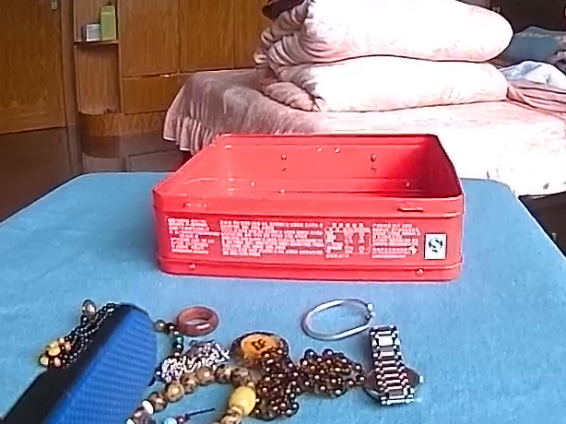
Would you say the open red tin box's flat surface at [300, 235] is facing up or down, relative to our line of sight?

Down.

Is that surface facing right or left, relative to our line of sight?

Left.

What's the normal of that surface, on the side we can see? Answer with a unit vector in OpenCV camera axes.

(-0.17, 0.32, -0.93)

